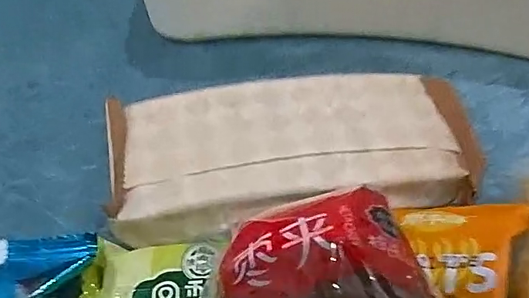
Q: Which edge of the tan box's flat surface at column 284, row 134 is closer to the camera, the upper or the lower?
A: the lower edge
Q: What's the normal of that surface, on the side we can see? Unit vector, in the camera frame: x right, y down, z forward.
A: x=0.02, y=-0.59, z=-0.81
